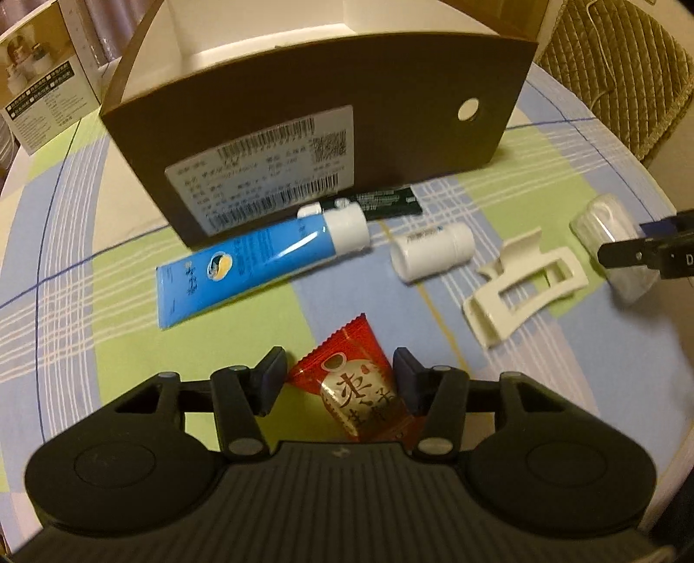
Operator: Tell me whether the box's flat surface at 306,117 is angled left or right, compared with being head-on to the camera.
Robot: right
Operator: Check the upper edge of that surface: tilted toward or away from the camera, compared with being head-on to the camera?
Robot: toward
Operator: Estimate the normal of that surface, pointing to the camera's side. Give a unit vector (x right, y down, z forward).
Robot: [0.37, 0.84, -0.40]
